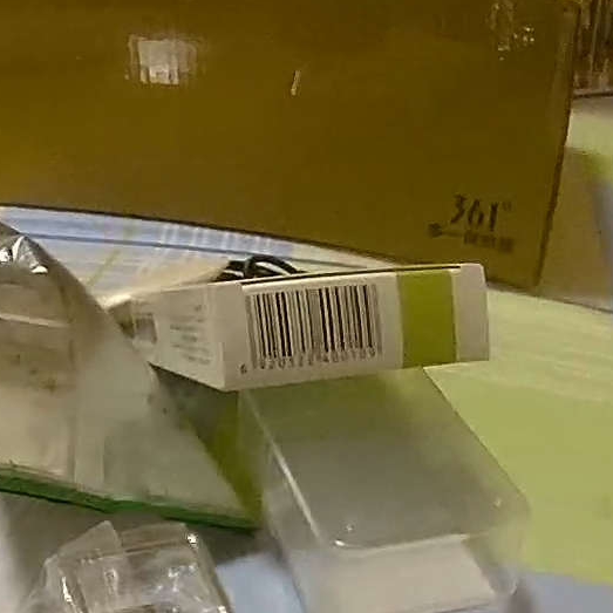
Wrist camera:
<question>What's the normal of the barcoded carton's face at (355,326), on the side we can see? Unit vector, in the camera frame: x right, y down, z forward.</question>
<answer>[0.32, 0.02, -0.95]</answer>
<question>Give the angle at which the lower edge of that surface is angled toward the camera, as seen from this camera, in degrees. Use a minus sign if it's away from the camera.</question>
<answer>-3</answer>
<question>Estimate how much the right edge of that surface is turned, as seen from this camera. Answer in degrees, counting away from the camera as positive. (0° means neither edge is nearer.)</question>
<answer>22</answer>
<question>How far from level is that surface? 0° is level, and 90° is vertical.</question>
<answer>62 degrees</answer>
